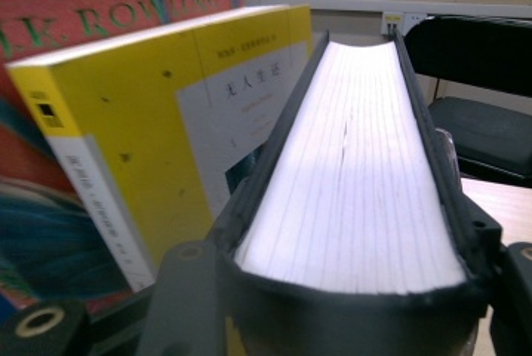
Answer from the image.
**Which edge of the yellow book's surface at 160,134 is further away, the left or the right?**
right

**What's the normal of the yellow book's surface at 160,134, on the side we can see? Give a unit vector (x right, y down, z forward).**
[0.84, 0.17, -0.51]

